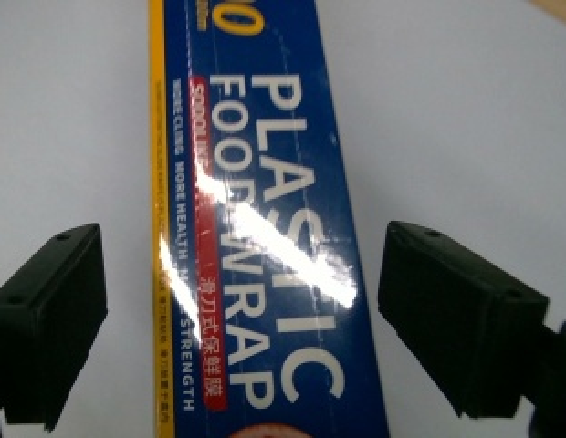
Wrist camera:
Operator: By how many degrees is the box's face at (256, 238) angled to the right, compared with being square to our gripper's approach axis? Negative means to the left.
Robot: 0
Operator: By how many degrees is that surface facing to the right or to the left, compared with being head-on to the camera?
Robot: 7 degrees right
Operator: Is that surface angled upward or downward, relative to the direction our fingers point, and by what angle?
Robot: 35 degrees up
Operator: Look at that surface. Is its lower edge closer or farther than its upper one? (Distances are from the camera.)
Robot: closer
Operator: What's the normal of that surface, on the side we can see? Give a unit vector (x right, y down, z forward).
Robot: (0.18, -0.30, -0.94)
